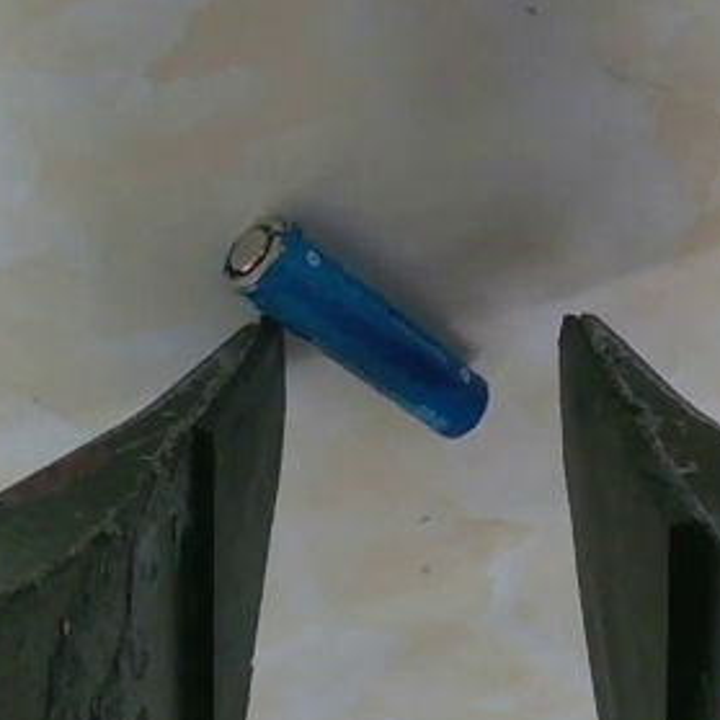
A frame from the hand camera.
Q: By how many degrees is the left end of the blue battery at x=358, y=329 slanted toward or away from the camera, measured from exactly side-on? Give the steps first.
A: Ends: left x=237, y=238; right x=480, y=419
Axis, right to left (right, down, forward): (-0.68, -0.50, -0.54)
Result: toward by 32°
